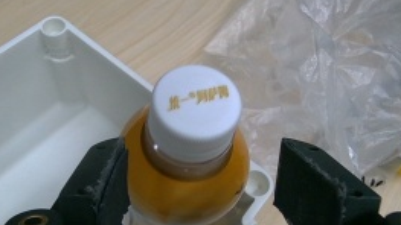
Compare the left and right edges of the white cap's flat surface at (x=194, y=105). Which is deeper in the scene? The right edge.
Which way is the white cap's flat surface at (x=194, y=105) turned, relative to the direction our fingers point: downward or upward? Upward.
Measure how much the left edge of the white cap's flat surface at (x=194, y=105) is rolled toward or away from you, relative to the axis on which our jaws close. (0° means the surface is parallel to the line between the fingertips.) 6 degrees toward me.
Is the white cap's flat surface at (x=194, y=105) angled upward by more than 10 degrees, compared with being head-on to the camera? Yep.
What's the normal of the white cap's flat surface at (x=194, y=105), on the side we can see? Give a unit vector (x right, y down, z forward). x=0.17, y=-0.47, z=-0.87
